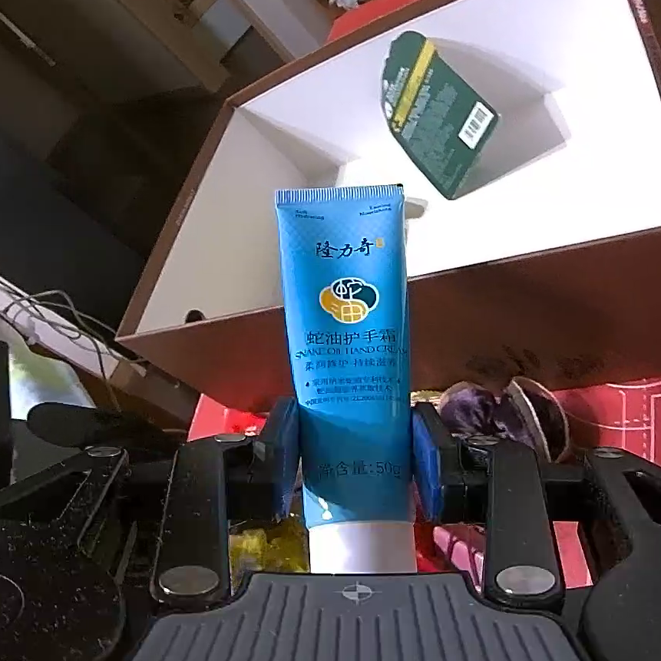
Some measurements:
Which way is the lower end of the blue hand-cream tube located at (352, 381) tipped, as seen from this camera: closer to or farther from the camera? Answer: Farther from the camera.
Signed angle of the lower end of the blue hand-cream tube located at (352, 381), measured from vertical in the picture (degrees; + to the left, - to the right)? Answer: -3
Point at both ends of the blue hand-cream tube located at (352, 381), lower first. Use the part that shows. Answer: (364, 576) and (341, 185)
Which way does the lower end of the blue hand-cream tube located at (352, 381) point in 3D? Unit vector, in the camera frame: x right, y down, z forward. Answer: [0.06, 0.98, 0.21]
